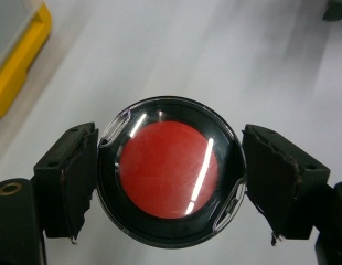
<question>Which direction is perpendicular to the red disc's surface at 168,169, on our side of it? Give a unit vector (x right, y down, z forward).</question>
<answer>[0.09, -0.34, -0.94]</answer>
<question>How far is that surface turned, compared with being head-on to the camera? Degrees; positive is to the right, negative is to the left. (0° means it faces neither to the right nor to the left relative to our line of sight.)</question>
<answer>5</answer>
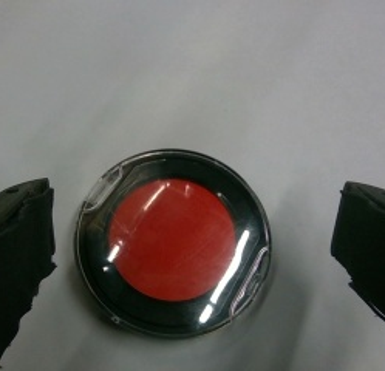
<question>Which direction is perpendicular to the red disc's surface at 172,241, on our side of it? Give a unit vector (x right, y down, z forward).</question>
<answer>[0.13, -0.42, -0.90]</answer>
